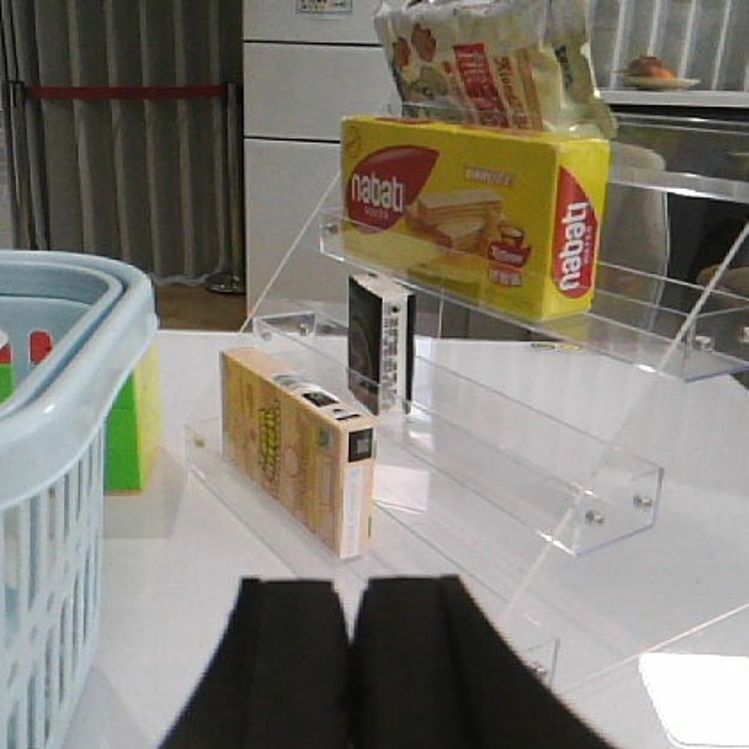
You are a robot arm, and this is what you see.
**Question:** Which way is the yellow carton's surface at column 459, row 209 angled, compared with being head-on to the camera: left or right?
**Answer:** Left

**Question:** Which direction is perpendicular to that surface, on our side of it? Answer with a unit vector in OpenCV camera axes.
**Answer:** x=-0.82, y=0.19, z=-0.54

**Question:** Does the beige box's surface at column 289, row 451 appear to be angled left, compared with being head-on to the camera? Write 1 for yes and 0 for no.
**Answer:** 1

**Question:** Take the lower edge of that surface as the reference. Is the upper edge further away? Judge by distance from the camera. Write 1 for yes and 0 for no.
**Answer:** 0

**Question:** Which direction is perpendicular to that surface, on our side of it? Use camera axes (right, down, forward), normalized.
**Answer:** x=-0.82, y=0.14, z=-0.55

